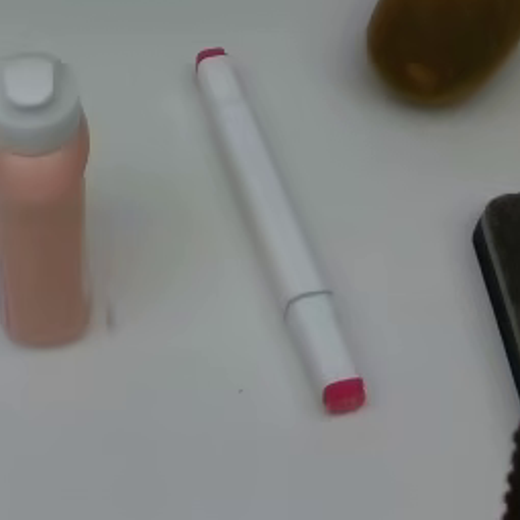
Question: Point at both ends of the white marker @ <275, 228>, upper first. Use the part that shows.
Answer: <203, 51> and <350, 412>

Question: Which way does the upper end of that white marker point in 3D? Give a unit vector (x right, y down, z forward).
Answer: [-0.31, -0.82, 0.48]

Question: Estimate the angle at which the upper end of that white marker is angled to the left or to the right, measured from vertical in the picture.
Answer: Left by 22°

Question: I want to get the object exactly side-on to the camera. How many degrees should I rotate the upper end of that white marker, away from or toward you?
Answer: Turn it toward me by 30°

